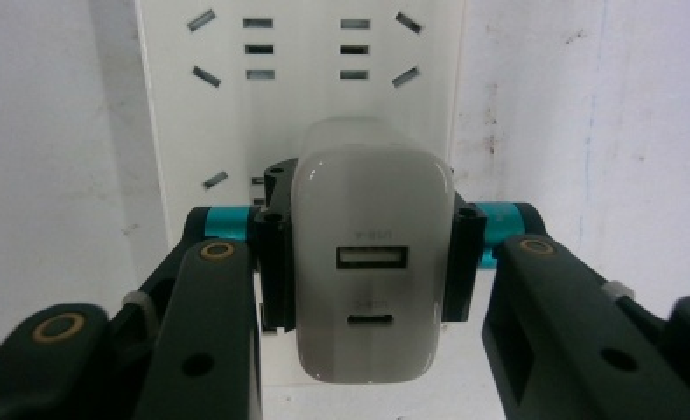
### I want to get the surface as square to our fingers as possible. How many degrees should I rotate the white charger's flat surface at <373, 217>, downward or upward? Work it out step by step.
Normal (right, down, forward): [0.07, 0.32, -0.94]
Fingers: [-0.06, -0.31, 0.95]
Result: turn it 1 degree up

